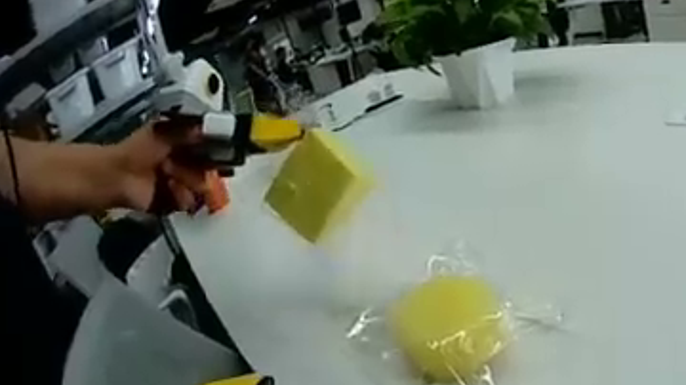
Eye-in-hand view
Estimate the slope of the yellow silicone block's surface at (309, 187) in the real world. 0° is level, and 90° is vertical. 63 degrees
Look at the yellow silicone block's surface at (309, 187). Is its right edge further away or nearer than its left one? nearer
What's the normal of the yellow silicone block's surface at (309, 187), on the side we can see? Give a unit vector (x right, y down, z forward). x=-0.48, y=0.05, z=-0.88
